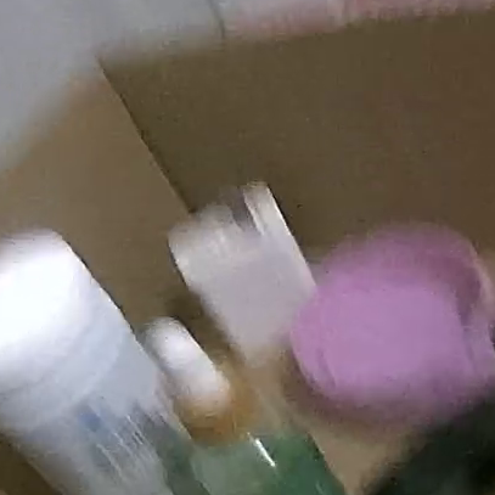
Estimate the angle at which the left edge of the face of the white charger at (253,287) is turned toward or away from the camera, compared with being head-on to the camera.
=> 0°
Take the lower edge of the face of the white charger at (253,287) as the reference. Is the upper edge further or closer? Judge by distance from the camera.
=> closer
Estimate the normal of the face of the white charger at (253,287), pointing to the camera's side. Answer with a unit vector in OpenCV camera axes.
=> (0.00, 0.44, -0.90)
